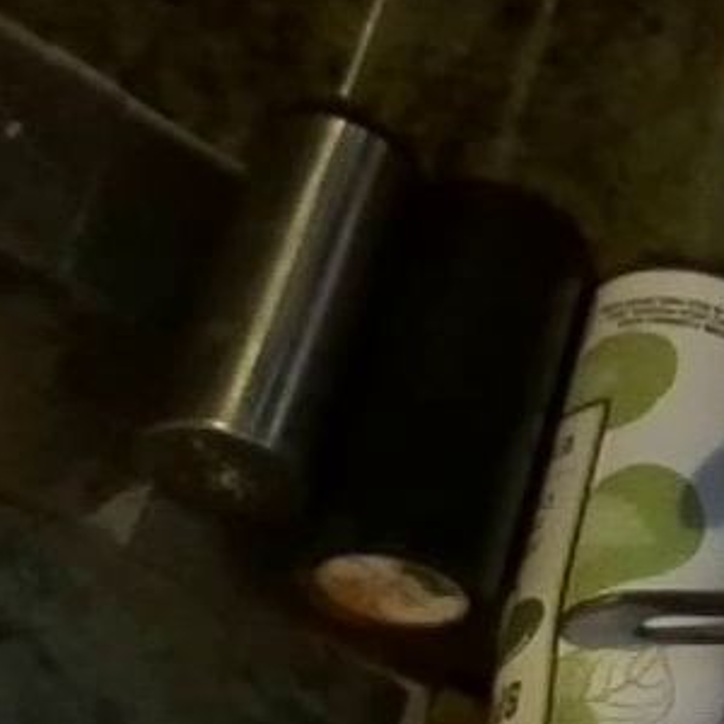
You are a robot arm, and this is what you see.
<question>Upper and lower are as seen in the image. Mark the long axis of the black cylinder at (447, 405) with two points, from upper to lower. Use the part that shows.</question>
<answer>(486, 181) and (408, 630)</answer>
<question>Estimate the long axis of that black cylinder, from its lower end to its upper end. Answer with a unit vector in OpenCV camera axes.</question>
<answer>[0.17, -0.85, 0.50]</answer>
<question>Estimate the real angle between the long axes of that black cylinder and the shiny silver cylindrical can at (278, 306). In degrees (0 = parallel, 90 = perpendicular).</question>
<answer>4 degrees</answer>
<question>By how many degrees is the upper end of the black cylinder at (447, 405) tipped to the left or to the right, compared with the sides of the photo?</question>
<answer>to the right by 10 degrees</answer>
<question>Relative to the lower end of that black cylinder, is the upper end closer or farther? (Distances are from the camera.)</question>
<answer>farther</answer>
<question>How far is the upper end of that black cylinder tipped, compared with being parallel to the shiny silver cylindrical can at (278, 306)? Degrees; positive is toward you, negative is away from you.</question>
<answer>3</answer>
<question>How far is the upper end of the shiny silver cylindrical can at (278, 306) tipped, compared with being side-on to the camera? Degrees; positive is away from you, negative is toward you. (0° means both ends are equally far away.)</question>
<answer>34</answer>
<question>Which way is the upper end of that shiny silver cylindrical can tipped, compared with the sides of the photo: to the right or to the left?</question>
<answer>to the right</answer>
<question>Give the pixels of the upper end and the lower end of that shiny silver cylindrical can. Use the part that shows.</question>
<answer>(340, 103) and (215, 510)</answer>
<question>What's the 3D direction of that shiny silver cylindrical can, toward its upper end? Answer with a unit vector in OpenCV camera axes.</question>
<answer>[0.21, -0.81, 0.54]</answer>
